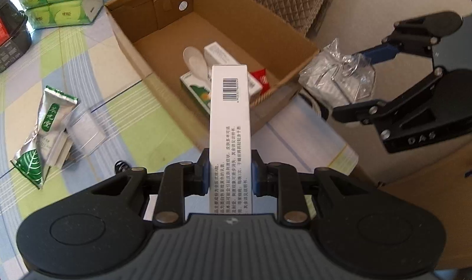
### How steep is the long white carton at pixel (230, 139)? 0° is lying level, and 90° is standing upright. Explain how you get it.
Ends: lower (230, 214); upper (231, 64)
Axis, upper to lower (right, down, forward): [0.00, 0.97, -0.24]
Up: [0.10, -0.35, -0.93]
Result: 6°

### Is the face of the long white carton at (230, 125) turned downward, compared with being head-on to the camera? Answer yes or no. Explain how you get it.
Normal (right, down, forward): [0.04, -0.25, -0.97]
Result: No

